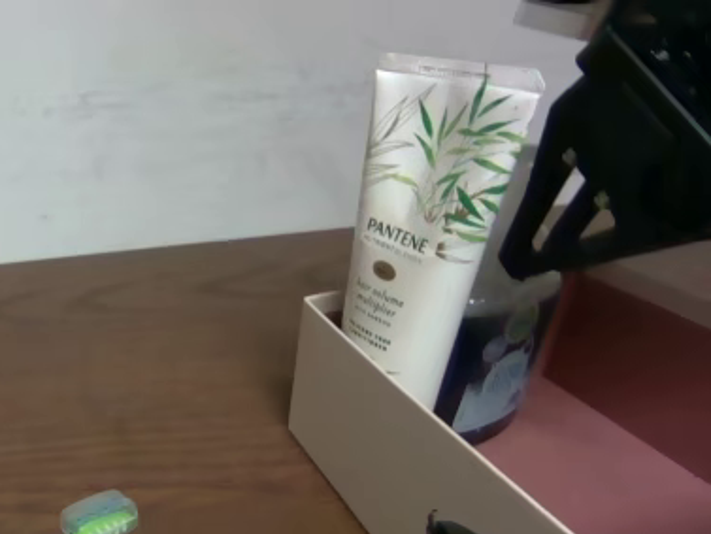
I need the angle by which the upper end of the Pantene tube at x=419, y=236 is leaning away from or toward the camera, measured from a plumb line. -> away from the camera by 4 deg
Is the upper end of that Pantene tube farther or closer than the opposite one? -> closer
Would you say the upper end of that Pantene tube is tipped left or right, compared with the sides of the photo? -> right
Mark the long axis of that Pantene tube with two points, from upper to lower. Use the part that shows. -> x=456, y=55 and x=385, y=397
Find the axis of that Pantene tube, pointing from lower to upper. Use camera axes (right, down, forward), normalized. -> x=0.12, y=-0.93, z=-0.34
